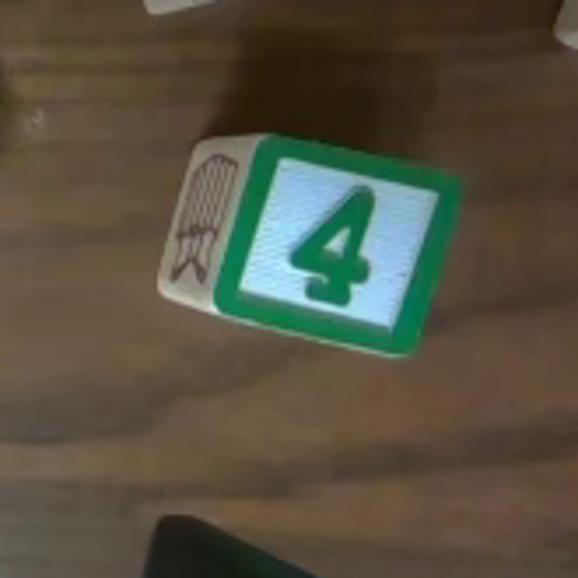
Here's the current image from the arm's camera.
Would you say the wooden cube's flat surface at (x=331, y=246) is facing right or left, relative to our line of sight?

Right

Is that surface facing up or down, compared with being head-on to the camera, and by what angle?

Down by 4°

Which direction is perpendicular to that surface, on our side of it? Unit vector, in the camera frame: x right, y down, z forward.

(0.34, 0.10, -0.94)

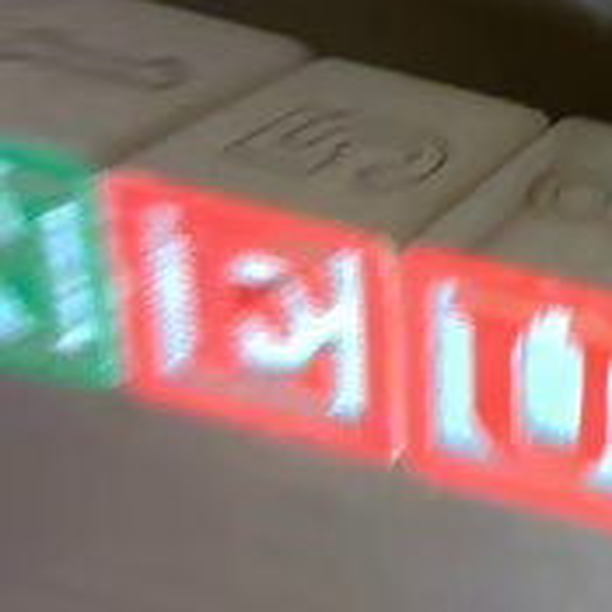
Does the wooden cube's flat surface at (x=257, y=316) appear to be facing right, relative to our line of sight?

No

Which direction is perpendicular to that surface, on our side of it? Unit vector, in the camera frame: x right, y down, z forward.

(-0.58, 0.51, -0.63)

